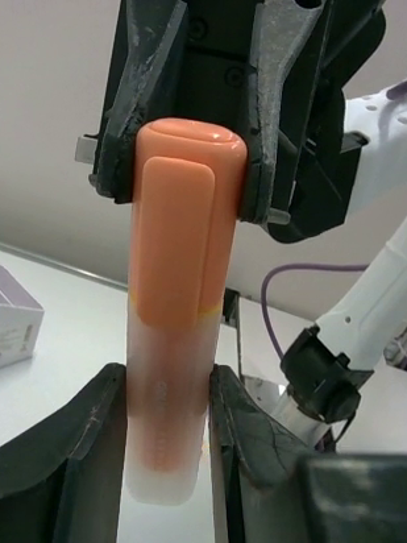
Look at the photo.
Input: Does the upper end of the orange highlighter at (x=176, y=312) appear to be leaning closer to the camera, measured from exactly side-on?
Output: Yes.
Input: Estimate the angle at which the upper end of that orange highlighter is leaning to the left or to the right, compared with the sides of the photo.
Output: 4° to the right.
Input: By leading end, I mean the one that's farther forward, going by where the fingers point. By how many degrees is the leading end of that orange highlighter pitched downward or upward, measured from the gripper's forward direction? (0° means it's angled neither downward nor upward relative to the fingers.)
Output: 74° upward.
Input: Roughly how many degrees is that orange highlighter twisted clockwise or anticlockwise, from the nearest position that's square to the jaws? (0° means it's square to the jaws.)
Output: 4° clockwise.
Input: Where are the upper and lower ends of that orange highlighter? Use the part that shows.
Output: (x=188, y=120) and (x=163, y=503)
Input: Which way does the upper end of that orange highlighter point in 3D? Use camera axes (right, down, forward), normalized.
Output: [0.08, -0.87, -0.49]
